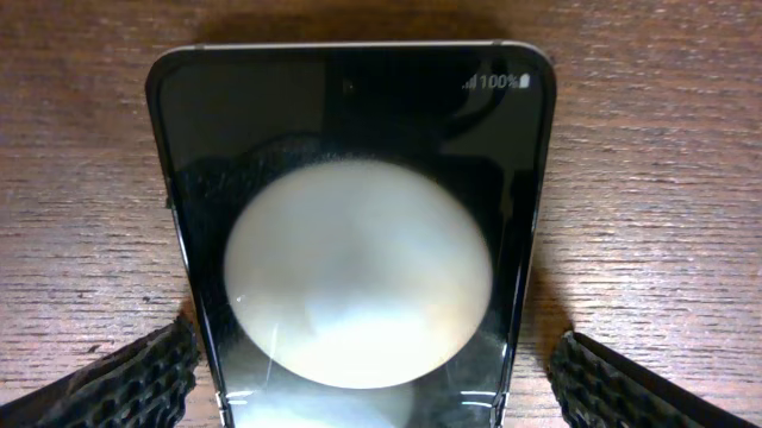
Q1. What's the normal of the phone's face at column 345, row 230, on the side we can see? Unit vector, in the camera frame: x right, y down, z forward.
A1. (0.00, 0.34, -0.94)

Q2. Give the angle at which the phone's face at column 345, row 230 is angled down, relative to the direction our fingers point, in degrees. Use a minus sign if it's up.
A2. -6

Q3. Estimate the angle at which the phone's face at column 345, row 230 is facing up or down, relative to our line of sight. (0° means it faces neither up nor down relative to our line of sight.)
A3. Down by 23°.

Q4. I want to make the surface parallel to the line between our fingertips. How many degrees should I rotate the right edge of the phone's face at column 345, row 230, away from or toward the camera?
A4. 0°.

